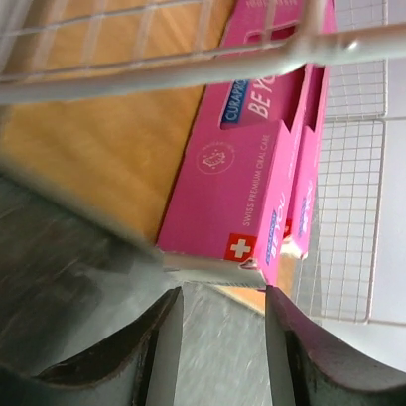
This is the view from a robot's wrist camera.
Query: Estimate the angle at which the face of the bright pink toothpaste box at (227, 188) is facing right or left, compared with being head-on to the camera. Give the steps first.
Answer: Normal (right, down, forward): [-0.33, -0.47, -0.82]
Result: left by 18 degrees
